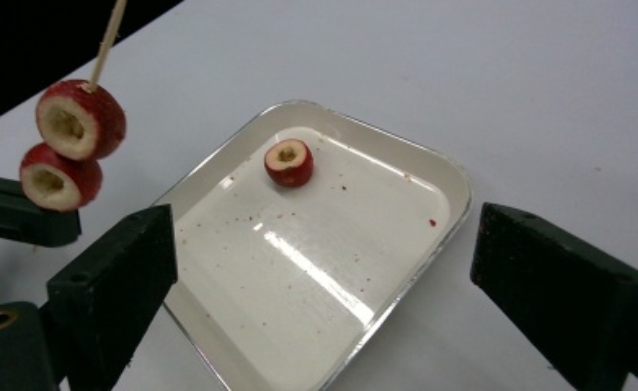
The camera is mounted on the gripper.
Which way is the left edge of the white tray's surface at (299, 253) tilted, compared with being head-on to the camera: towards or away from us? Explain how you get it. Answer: Normal (right, down, forward): x=-0.22, y=-0.60, z=-0.77
Result: away from us
